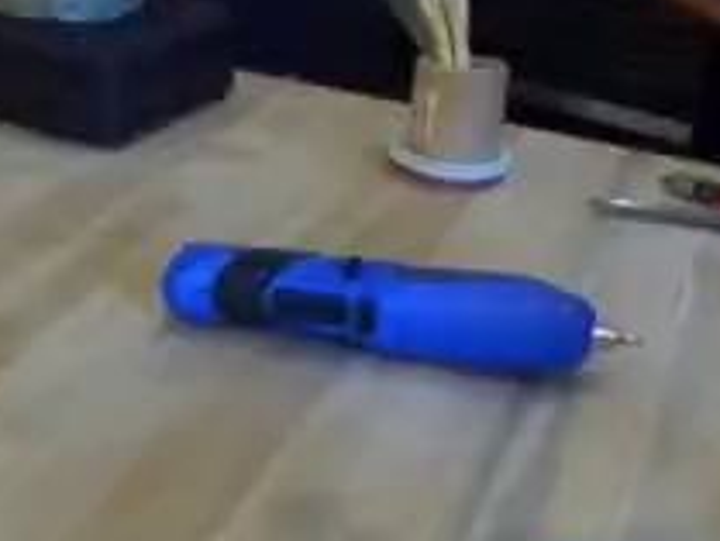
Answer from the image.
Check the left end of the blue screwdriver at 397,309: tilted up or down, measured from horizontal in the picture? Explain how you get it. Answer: Ends: left 163,274; right 635,345
Result: up
